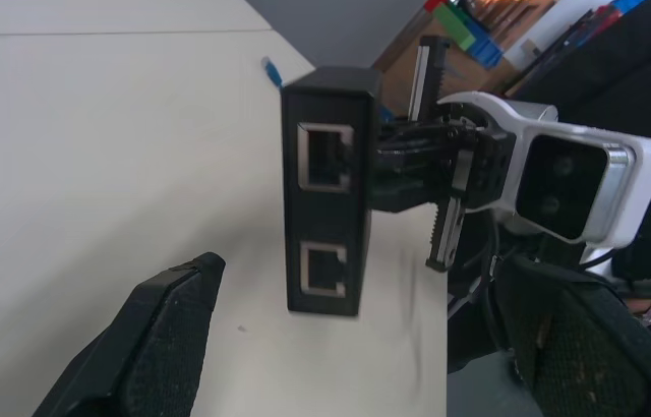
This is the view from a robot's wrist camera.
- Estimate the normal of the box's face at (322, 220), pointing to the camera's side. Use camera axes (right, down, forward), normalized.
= (-0.09, 0.35, -0.93)
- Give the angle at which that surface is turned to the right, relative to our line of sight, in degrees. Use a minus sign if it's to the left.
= -6
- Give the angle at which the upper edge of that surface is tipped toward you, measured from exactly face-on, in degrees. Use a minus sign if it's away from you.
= 22
